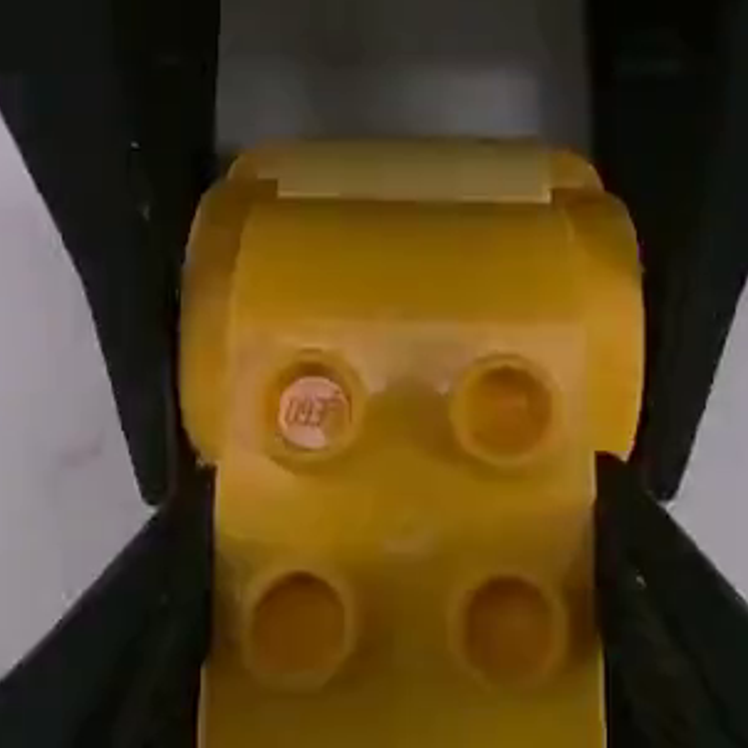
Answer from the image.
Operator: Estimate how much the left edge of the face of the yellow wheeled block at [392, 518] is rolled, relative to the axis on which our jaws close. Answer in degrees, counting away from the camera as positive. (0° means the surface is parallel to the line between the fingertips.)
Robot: 1
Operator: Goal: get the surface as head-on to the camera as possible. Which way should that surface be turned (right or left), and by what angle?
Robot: Turn it right by 1°
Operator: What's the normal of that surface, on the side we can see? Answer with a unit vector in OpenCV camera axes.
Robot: x=-0.04, y=-0.13, z=-0.99
